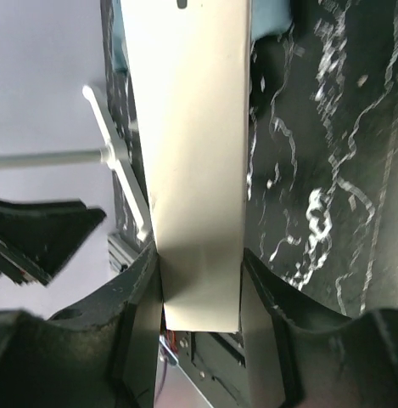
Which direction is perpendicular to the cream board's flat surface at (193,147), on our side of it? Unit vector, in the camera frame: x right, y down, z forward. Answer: x=-0.07, y=0.50, z=-0.87
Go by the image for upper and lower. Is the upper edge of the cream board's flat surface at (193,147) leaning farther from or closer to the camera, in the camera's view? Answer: Closer to the camera
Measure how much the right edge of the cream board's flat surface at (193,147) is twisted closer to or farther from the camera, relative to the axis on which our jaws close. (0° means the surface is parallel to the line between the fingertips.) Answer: Closer to the camera by 3°
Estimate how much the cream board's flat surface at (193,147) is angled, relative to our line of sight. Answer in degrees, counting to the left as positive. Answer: 5
